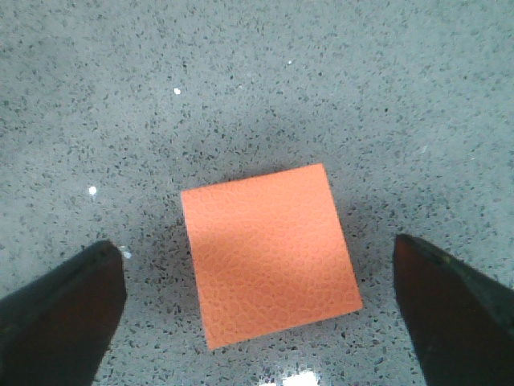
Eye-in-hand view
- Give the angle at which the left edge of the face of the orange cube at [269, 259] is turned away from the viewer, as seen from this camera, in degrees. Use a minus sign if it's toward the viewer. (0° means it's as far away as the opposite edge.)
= -5
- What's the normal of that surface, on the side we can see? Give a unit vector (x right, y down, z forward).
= (0.06, -0.25, -0.97)
